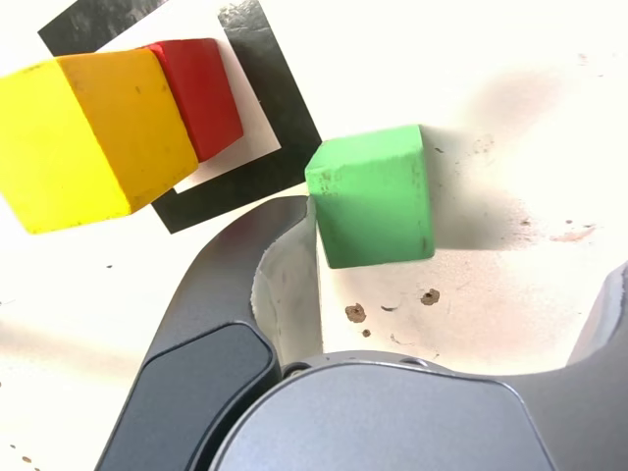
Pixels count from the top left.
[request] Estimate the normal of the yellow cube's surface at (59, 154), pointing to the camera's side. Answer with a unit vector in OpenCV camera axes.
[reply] x=-0.16, y=0.47, z=-0.87
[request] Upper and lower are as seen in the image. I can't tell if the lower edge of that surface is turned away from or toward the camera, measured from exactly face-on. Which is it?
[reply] away
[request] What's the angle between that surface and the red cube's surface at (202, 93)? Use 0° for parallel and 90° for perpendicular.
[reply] 87°
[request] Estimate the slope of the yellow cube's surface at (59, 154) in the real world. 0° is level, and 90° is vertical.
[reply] 2°
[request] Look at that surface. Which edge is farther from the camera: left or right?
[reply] left
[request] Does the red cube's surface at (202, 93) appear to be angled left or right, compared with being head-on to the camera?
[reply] right
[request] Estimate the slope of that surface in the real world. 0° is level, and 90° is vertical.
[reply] 89°
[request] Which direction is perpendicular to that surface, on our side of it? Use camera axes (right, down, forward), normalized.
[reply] x=0.95, y=-0.11, z=-0.29
